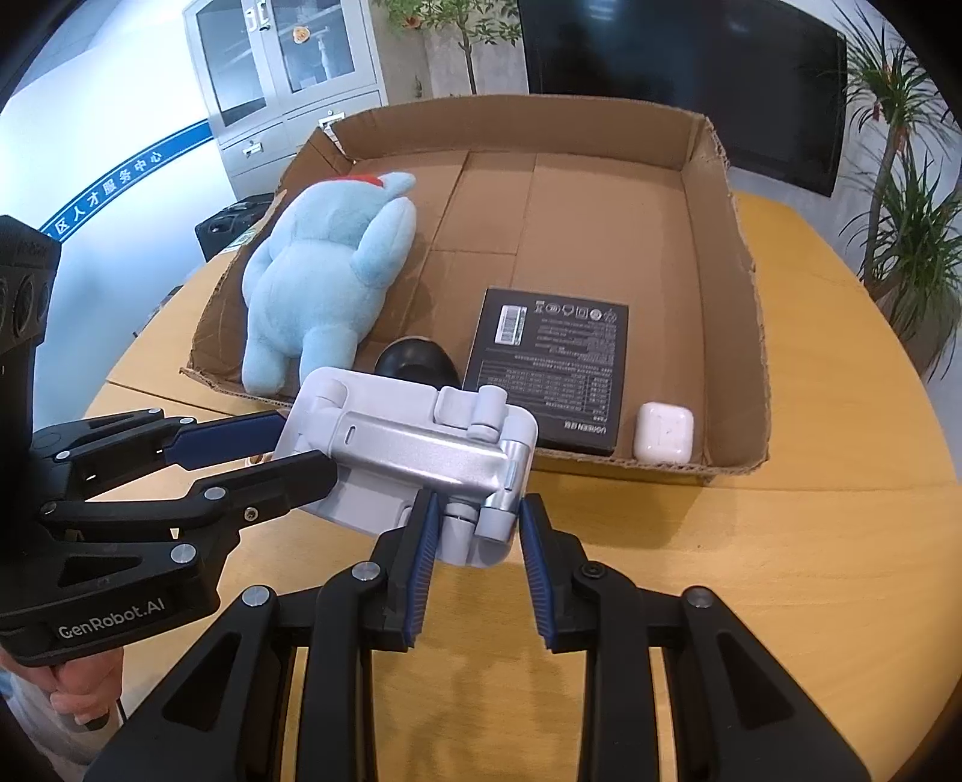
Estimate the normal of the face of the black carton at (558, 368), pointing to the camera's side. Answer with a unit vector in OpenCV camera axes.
[-0.18, -0.31, -0.93]

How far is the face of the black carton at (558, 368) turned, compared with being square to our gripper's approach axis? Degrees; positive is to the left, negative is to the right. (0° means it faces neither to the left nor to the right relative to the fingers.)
13

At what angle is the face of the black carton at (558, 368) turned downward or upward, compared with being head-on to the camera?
Upward by 22°

